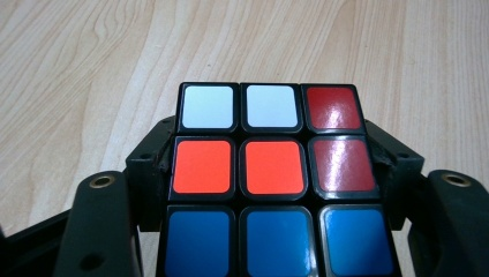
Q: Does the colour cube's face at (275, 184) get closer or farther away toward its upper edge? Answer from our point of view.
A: Farther away
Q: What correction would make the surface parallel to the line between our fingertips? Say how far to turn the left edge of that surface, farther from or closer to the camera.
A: Turn it 1 deg closer to the camera
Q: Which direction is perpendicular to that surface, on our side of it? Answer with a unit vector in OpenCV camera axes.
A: [-0.01, -0.51, -0.86]
